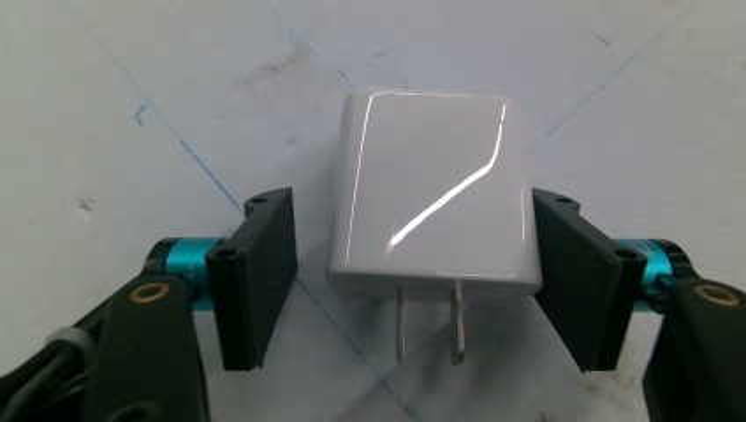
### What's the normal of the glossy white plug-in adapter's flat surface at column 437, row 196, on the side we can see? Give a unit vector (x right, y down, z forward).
[0.04, -0.32, -0.95]

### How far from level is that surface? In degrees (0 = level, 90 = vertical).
4°

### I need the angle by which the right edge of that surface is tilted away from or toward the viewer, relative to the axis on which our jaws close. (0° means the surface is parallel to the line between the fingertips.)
2° away

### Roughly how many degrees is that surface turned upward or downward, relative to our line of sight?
21° up

